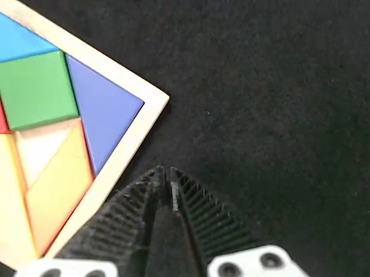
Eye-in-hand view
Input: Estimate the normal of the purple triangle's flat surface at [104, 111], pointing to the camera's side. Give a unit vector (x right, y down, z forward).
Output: (0.05, -0.02, -1.00)
